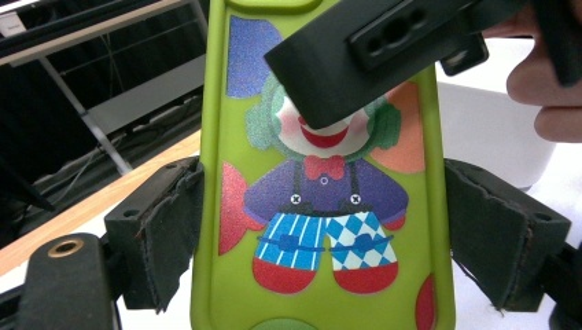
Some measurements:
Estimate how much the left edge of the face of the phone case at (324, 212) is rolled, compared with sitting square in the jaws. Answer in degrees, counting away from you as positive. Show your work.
Normal (right, down, forward): [0.00, -0.20, -0.98]
Line between the fingertips: [1.00, 0.00, 0.00]
Result: 0
